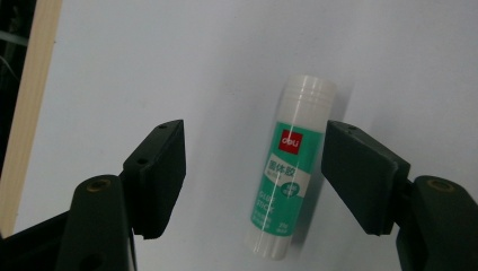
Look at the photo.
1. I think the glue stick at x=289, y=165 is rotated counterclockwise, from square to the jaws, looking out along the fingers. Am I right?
No.
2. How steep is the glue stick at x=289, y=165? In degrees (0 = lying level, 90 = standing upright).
0°.
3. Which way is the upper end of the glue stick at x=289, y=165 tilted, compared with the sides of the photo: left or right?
Right.
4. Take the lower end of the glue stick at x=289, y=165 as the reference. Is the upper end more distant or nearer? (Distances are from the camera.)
Nearer.
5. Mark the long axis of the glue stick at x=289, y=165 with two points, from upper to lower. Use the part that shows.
x=313, y=76 and x=264, y=257
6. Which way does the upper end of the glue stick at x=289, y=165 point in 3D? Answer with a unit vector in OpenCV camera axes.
x=0.24, y=-0.97, z=-0.09
